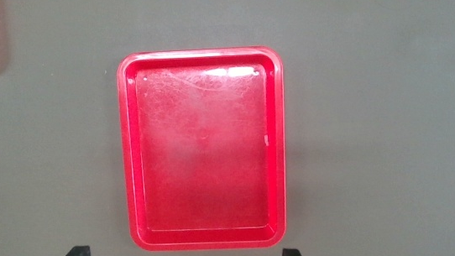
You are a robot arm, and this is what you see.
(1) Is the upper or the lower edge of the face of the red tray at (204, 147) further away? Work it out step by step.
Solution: Normal (right, down, forward): (0.02, 0.10, -1.00)
Result: Lower.
